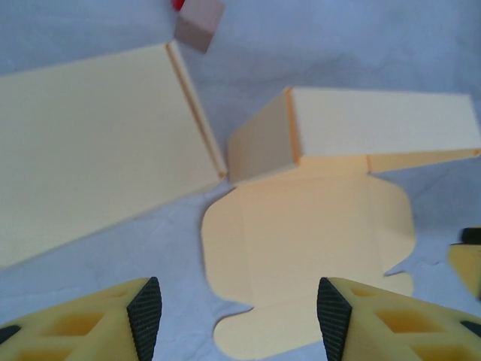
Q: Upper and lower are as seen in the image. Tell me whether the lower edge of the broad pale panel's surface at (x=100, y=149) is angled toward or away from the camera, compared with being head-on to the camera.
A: Toward.
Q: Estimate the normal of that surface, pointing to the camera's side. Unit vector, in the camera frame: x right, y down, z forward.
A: [0.35, -0.14, -0.93]
